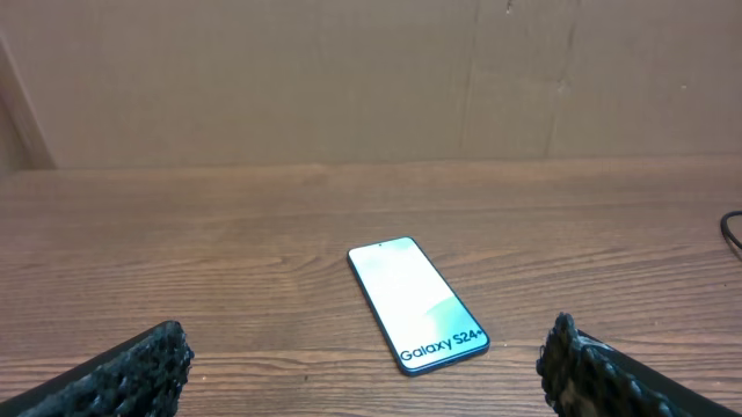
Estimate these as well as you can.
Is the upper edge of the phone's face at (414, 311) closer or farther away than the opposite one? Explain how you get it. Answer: Normal (right, down, forward): x=-0.03, y=-0.86, z=-0.52
Result: Farther away.
